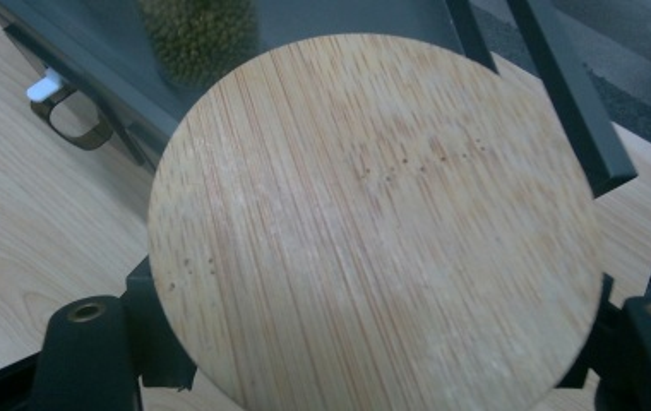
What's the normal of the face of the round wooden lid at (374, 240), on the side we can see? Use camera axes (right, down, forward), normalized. x=0.00, y=-0.30, z=-0.95
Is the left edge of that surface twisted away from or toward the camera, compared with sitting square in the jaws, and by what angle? 2° away.
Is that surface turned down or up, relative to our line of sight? Up.
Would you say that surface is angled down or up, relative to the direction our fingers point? Up.
